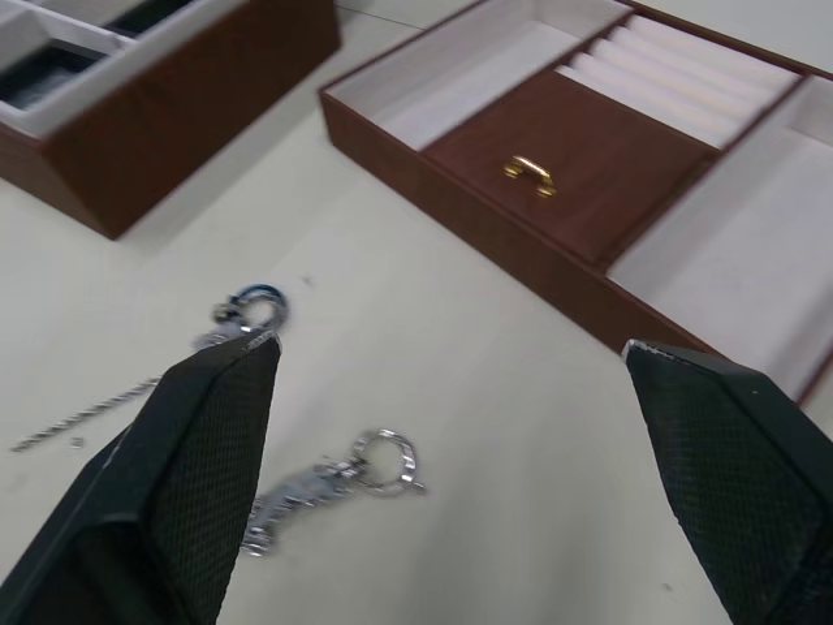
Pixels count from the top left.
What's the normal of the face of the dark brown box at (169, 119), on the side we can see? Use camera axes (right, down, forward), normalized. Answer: (0.84, 0.42, -0.34)
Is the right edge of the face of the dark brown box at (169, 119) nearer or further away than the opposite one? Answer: further away
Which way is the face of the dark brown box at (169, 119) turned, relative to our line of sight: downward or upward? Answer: downward
